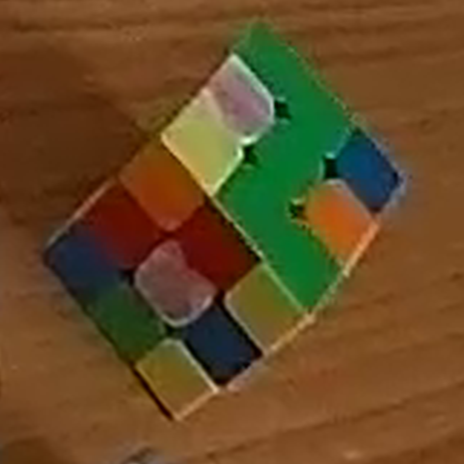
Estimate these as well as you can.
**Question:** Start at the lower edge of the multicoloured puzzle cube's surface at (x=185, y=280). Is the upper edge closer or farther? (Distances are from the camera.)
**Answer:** Closer

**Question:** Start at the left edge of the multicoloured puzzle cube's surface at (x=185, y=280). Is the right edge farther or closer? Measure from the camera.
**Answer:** Closer

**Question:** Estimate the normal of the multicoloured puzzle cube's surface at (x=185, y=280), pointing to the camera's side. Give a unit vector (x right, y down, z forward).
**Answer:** [-0.45, 0.52, -0.72]

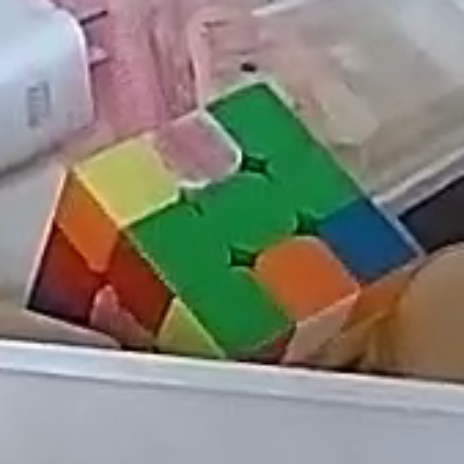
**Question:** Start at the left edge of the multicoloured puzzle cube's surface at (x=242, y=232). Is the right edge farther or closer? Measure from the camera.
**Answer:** Farther

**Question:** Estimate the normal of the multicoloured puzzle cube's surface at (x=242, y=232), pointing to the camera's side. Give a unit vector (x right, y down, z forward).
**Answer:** [0.26, -0.60, -0.76]

